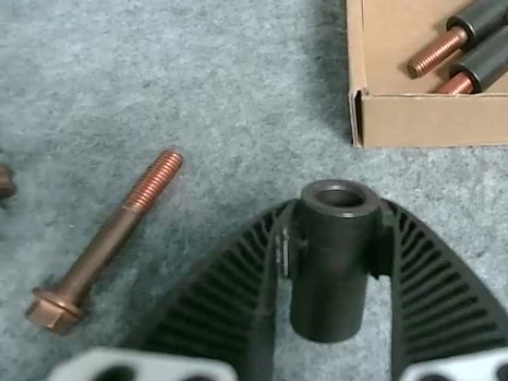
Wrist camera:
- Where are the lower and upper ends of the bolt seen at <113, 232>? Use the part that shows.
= <43, 327> and <175, 151>
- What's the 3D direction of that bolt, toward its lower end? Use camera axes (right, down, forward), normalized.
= (-0.46, 0.79, -0.40)
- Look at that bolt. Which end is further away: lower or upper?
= upper
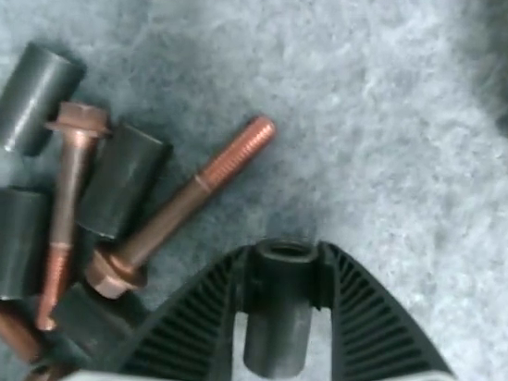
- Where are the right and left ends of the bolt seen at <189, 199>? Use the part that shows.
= <270, 120> and <96, 290>
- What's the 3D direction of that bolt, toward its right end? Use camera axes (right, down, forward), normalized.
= (0.71, -0.71, -0.06)
